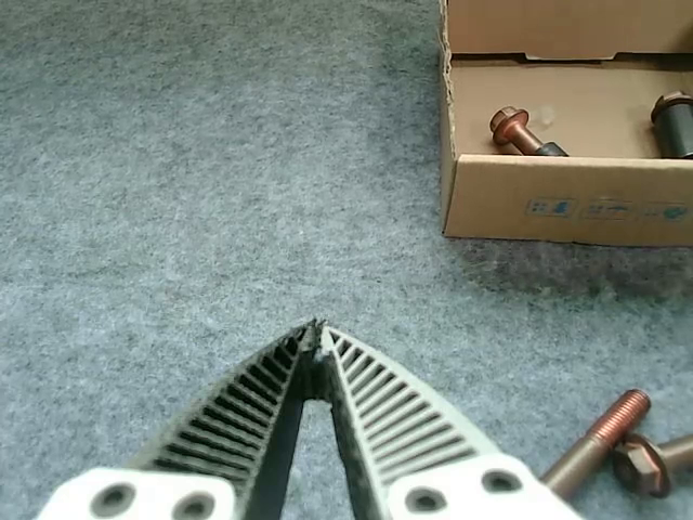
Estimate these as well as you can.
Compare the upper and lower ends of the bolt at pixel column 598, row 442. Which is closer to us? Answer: Lower
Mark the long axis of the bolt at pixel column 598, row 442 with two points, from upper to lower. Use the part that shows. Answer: column 642, row 391 and column 553, row 491
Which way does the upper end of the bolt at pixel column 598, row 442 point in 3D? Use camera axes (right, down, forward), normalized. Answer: [0.77, -0.54, 0.34]
